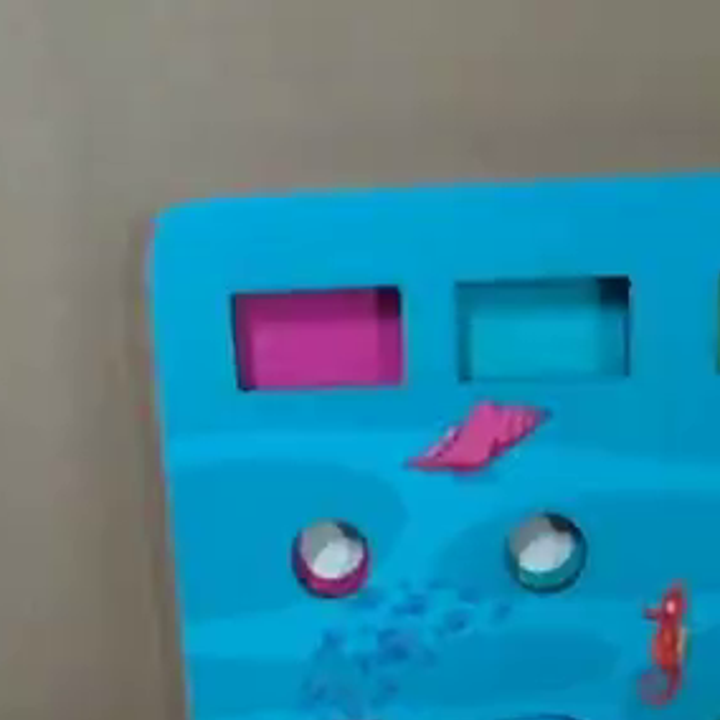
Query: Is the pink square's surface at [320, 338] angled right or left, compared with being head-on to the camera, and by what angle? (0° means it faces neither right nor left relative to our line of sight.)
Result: 7 degrees left
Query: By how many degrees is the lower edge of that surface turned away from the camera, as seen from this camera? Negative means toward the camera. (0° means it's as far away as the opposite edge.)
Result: -3
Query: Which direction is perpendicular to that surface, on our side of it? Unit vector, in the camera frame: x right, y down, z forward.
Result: [-0.08, -0.03, -1.00]
